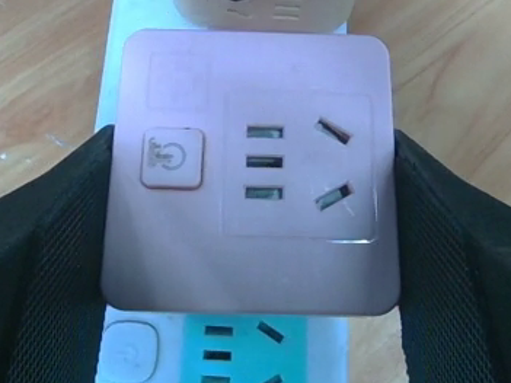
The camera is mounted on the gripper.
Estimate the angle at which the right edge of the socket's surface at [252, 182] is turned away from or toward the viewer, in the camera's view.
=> 1° away.
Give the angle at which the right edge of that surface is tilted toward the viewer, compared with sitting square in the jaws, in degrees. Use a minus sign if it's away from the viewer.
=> -2
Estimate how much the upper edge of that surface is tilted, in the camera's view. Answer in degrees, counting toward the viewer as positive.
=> -7
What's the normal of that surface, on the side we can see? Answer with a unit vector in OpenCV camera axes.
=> x=0.03, y=-0.10, z=-0.99
